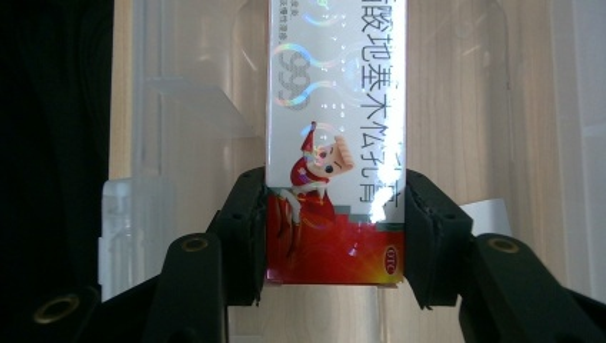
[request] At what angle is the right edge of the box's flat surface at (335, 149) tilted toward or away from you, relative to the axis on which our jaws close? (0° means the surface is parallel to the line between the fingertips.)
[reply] 2 deg toward
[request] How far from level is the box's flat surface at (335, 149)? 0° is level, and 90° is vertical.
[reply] 3 deg
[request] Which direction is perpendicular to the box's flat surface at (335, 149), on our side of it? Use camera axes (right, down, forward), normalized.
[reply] [-0.03, -0.01, -1.00]
